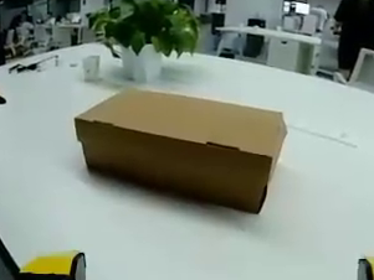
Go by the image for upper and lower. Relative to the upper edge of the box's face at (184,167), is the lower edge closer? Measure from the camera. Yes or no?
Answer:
No.
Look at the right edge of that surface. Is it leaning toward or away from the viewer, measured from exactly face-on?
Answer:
Toward.
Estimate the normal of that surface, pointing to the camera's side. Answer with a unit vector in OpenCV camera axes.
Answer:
[-0.38, 0.46, -0.80]
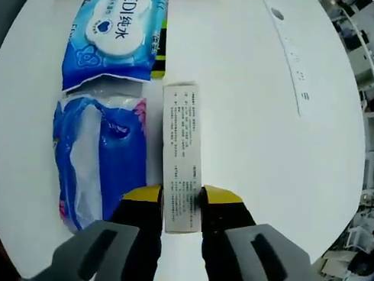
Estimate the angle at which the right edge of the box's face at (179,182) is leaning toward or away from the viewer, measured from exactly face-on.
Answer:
0 degrees.
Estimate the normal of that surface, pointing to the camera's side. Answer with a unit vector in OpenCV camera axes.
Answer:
[0.04, -0.22, -0.98]
